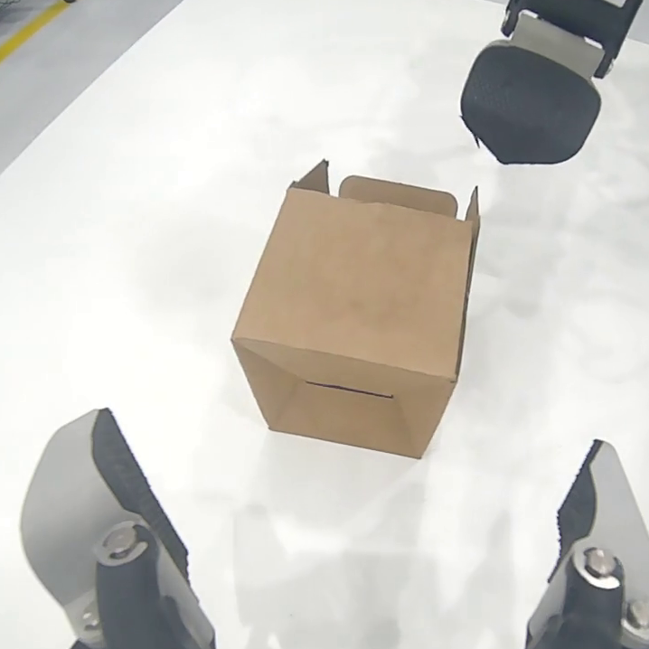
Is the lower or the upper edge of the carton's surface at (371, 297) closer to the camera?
lower
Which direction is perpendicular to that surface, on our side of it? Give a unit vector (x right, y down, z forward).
x=-0.04, y=-0.58, z=-0.81
